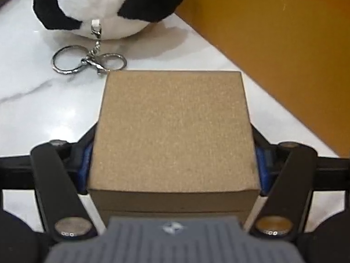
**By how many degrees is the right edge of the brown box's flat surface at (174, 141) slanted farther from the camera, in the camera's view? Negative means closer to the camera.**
0

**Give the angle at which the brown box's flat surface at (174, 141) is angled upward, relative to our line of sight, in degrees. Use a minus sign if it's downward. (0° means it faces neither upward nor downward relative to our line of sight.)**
33

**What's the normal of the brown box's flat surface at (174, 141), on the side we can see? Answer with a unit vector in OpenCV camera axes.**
x=0.01, y=-0.57, z=-0.82

